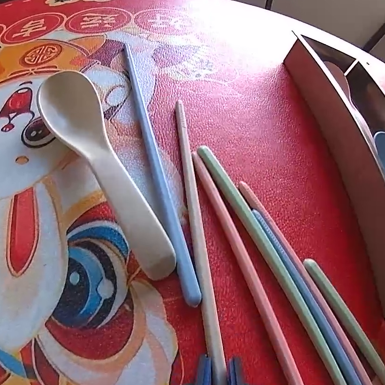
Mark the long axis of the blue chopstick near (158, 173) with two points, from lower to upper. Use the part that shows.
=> (196, 306) and (124, 43)
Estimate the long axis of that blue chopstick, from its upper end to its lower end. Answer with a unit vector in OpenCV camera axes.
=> [0.27, 0.83, -0.49]
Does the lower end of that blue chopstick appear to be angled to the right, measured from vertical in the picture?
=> Yes.
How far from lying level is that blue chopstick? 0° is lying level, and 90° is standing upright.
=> 1 degree.
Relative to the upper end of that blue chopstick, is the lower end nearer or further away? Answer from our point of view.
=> Nearer.
